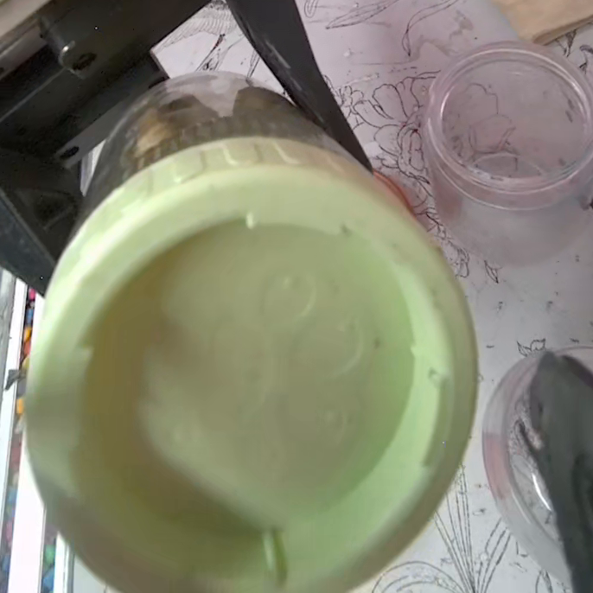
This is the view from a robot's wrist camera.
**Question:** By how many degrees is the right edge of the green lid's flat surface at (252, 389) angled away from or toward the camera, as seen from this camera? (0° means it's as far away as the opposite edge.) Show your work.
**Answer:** Normal (right, down, forward): (0.15, 0.47, -0.87)
Result: 6 degrees away from the camera

